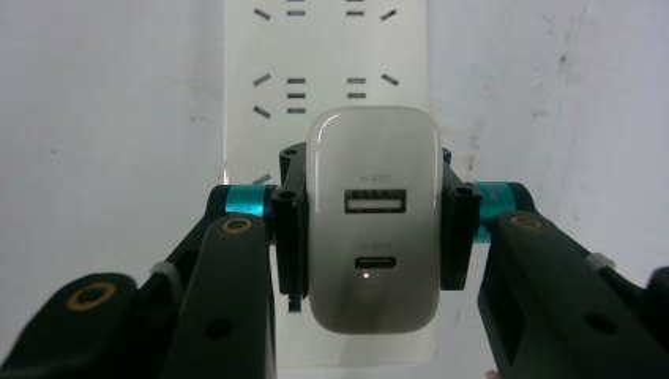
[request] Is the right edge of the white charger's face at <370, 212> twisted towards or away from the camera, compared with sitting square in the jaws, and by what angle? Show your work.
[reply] Normal (right, down, forward): [-0.01, 0.06, -1.00]
Line between the fingertips: [1.00, 0.01, 0.01]
Result: 1 degree towards.
